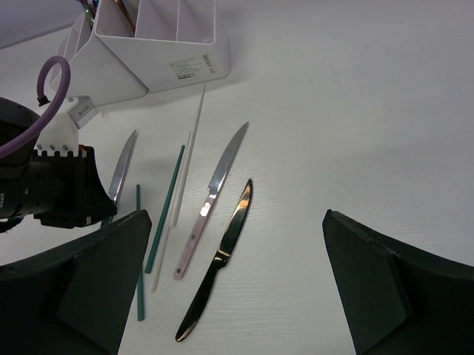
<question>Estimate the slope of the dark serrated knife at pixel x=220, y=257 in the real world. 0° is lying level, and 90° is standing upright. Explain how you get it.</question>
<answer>Ends: lower x=180, y=343; upper x=255, y=181
Axis, upper to lower (right, down, forward): (-0.42, 0.88, -0.20)
Up: (-0.28, -0.34, -0.90)
Result: 0 degrees</answer>
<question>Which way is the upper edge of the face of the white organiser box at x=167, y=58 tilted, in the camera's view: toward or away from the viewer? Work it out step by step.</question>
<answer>Normal (right, down, forward): (0.02, 0.94, -0.33)
Result: Toward</answer>
